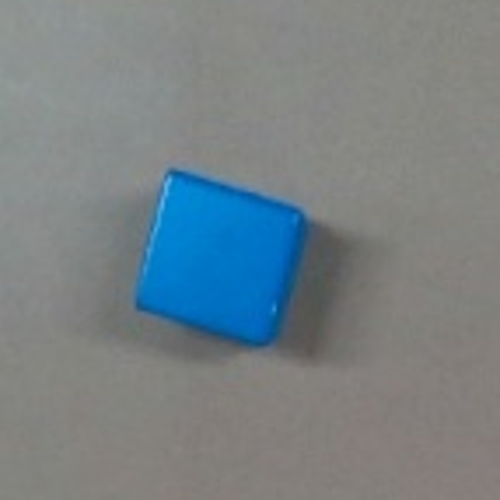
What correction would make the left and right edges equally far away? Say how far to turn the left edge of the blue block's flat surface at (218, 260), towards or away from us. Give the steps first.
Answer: Normal (right, down, forward): [-0.11, -0.06, -0.99]
Result: turn it towards us by 8°
